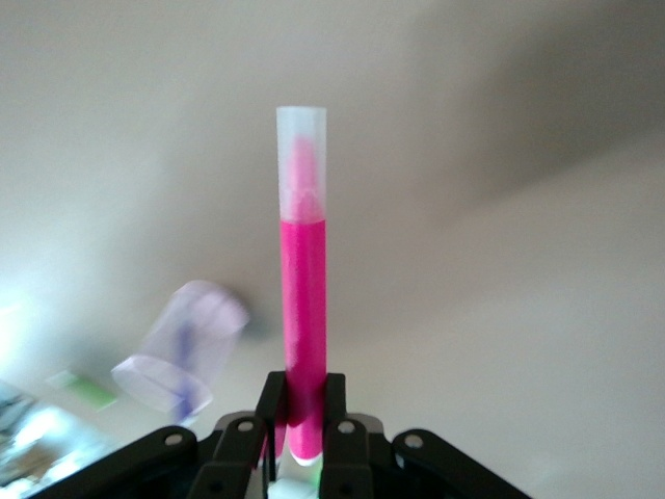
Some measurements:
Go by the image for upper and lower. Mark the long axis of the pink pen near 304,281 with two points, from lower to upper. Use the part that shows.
307,465 and 301,107
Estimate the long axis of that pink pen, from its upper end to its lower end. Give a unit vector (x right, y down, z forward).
x=0.00, y=0.96, z=0.29
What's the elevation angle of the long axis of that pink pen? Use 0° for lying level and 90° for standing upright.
28 deg
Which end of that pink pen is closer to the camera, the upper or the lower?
the upper end
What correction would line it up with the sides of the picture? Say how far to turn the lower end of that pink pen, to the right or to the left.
turn it 1 deg to the left
